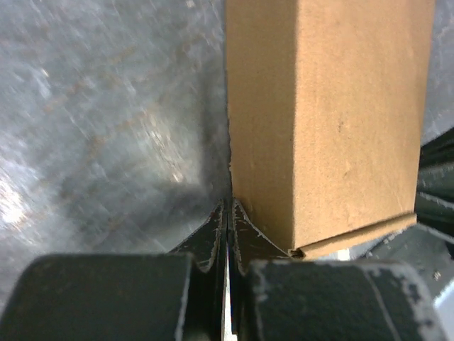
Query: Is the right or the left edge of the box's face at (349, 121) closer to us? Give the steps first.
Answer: Normal (right, down, forward): [0.50, 0.14, -0.86]
Result: left
